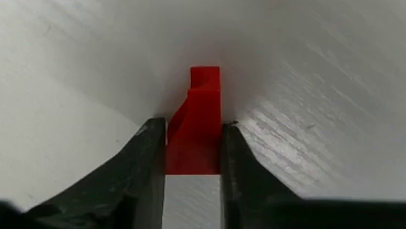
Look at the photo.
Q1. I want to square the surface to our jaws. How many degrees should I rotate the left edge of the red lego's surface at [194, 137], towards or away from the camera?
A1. turn it towards the camera by 4 deg

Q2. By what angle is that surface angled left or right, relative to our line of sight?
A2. left by 7 deg

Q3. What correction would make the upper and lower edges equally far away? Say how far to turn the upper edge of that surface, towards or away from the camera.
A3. turn it away from the camera by 26 deg

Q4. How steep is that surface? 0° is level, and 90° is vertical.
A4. 10 deg

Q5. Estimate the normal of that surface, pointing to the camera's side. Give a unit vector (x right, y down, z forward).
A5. (-0.09, 0.39, -0.92)

